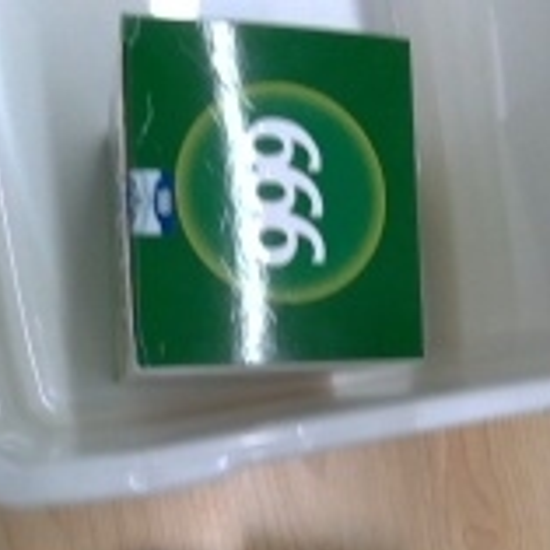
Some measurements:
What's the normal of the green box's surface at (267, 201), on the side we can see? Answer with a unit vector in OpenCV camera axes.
[0.25, -0.18, -0.95]

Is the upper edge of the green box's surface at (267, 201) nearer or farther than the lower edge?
farther

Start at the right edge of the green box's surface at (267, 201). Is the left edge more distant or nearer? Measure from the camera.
nearer

